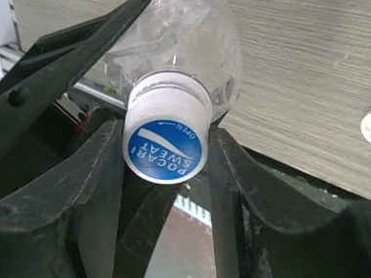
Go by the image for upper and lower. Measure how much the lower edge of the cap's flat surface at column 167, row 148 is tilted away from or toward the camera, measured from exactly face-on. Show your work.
Normal (right, down, forward): (0.07, 0.56, -0.83)
Result: 35 deg away from the camera.

